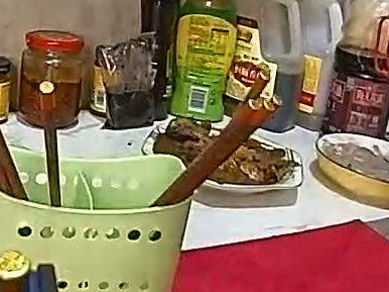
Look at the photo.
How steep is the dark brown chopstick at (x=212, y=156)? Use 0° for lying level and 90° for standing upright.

58 degrees

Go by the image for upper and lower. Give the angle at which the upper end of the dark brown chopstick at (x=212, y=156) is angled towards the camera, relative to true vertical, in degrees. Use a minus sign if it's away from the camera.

19

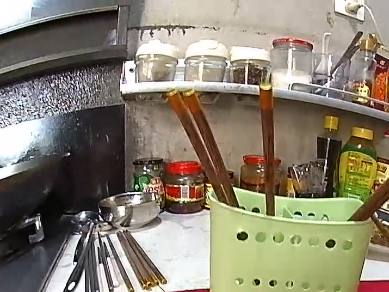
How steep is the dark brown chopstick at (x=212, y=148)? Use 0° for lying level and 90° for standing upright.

54 degrees

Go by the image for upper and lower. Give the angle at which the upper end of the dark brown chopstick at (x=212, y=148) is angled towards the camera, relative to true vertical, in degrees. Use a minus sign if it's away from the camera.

32

